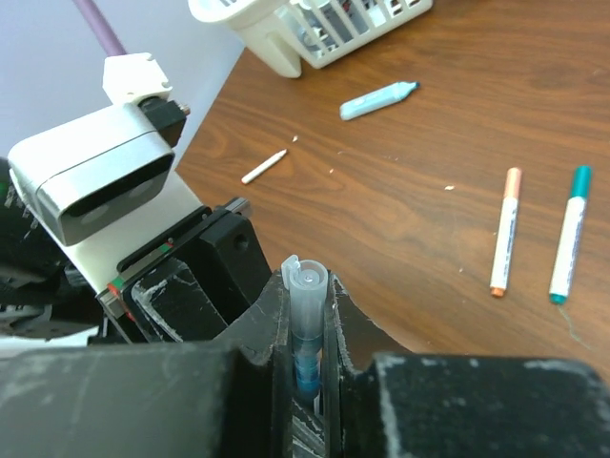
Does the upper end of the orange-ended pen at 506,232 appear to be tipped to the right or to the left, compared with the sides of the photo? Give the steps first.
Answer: Ends: upper 516,167; lower 496,297
Result: To the right.
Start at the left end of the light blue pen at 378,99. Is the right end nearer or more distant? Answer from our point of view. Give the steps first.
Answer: Ends: right 419,84; left 339,114
Axis, left to right (right, down, forward): [0.85, -0.20, -0.48]
Result: Nearer.
